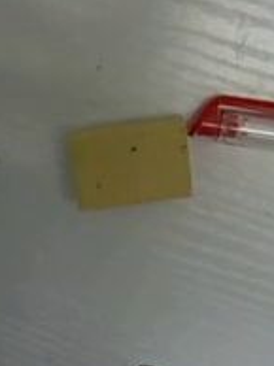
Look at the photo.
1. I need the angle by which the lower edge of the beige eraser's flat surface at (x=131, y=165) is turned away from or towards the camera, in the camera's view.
9° away from the camera
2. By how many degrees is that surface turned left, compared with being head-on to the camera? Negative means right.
0
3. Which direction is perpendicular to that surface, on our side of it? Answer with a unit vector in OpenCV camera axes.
(0.01, 0.17, -0.98)
